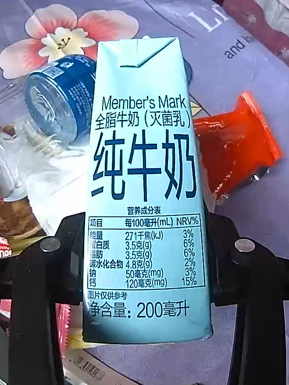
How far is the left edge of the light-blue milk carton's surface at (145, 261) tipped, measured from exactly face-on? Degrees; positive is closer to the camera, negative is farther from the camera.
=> 1
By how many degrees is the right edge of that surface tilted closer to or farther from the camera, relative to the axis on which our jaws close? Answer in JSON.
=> {"direction": "none", "degrees": 0}
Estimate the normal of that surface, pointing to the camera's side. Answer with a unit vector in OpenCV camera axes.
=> (0.02, -0.16, -0.99)
